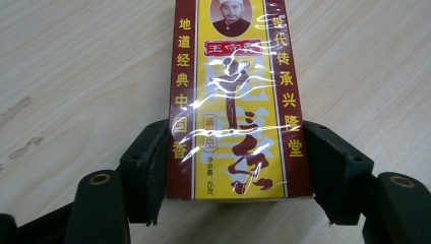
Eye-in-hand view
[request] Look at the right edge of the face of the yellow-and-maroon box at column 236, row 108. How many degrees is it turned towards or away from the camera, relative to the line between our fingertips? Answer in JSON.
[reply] {"direction": "towards", "degrees": 1}
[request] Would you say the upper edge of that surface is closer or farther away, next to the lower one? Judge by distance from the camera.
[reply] farther away
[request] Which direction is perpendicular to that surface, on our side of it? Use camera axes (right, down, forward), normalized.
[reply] x=-0.02, y=-0.33, z=-0.94
